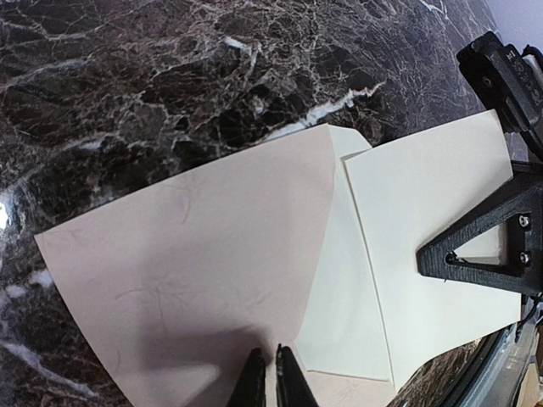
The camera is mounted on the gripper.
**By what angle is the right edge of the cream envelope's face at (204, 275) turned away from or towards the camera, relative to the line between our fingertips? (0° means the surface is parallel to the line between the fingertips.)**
29° away from the camera

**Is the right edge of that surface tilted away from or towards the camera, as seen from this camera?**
away from the camera

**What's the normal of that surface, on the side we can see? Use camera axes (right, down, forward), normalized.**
[0.50, -0.06, -0.86]

